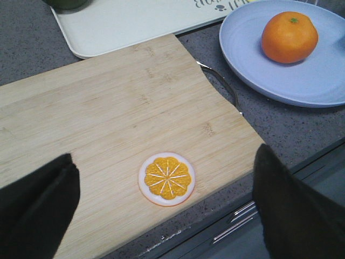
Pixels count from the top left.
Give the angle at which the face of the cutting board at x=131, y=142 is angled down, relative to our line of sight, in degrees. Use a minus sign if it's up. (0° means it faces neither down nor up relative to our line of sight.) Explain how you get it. Normal (right, down, forward): (0.04, -0.55, -0.84)
Result: -30
